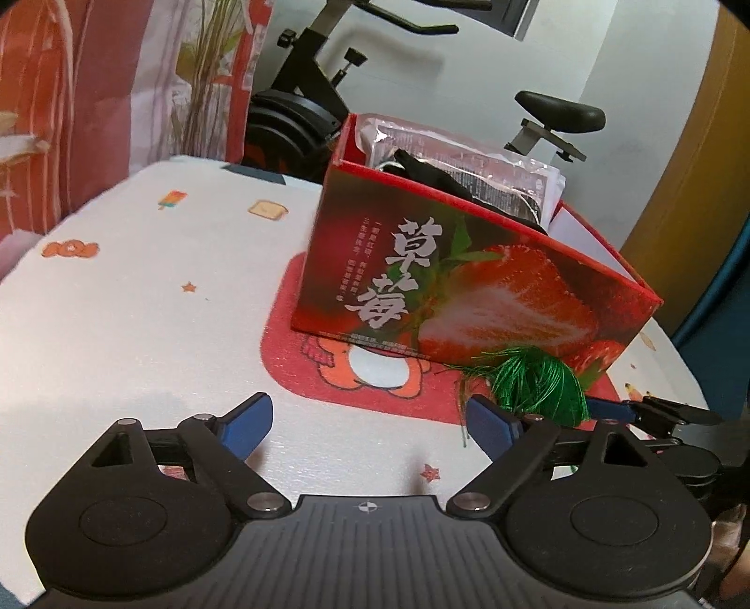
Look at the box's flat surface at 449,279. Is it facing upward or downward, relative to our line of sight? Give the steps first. Normal (right, down, forward): [0.01, 0.62, -0.79]
Result: down
